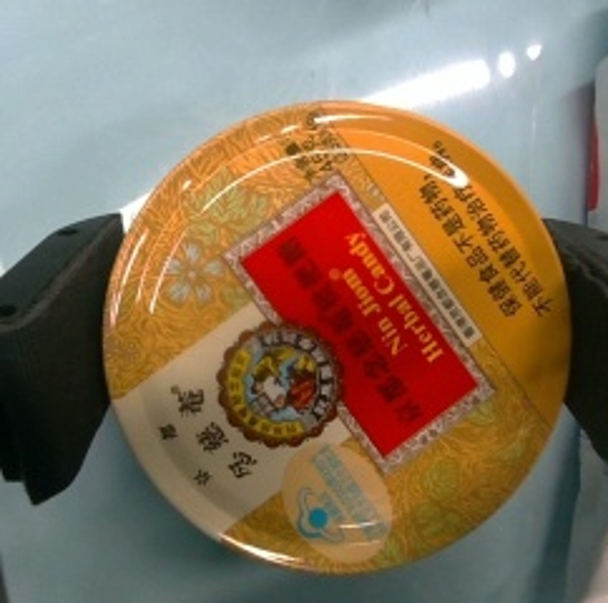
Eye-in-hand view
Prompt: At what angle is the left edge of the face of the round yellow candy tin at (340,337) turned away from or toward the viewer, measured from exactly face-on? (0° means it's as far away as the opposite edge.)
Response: Toward by 8 degrees.

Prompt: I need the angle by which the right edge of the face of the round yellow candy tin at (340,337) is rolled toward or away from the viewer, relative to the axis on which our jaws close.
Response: Away by 3 degrees.

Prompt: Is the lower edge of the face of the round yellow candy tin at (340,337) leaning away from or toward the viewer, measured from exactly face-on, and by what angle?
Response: Away by 4 degrees.

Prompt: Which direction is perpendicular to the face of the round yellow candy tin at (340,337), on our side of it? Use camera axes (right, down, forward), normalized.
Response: (0.07, 0.01, -1.00)

